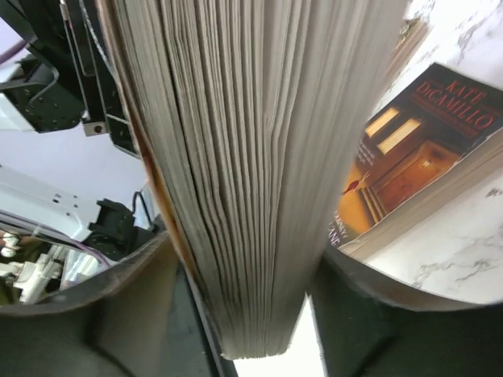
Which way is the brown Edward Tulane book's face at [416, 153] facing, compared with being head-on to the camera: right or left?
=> left
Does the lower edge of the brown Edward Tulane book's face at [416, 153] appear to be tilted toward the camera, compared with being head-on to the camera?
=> yes
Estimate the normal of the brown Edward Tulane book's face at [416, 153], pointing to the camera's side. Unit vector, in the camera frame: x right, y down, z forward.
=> [-0.74, -0.52, -0.42]
